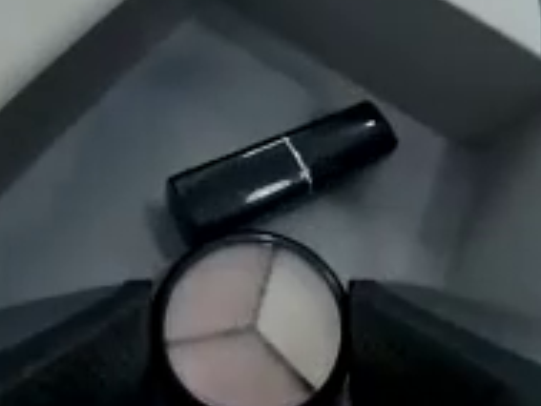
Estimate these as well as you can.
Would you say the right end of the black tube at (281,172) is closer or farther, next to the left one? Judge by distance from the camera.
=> Farther.
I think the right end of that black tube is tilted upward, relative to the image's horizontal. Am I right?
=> Yes.
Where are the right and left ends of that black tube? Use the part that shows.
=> (390,124) and (170,217)
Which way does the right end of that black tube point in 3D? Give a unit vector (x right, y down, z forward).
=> x=0.87, y=-0.38, z=0.32
